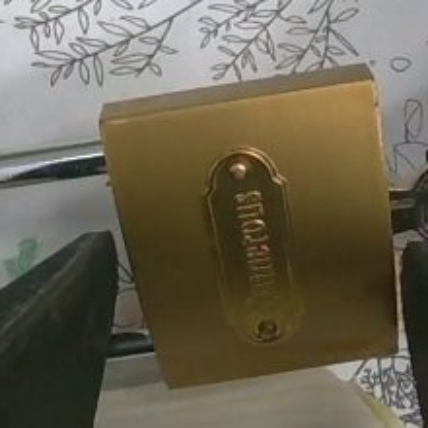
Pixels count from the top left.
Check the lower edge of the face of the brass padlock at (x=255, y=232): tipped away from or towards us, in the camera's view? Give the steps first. Normal (right, down, forward): x=0.02, y=0.43, z=-0.90
Result: away
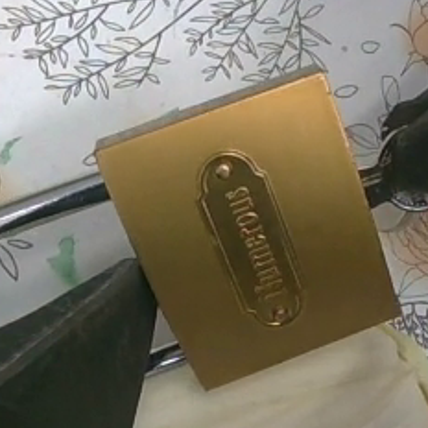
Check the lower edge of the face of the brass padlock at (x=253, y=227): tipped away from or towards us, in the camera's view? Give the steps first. Normal (right, down, forward): x=0.03, y=0.32, z=-0.95
Result: away
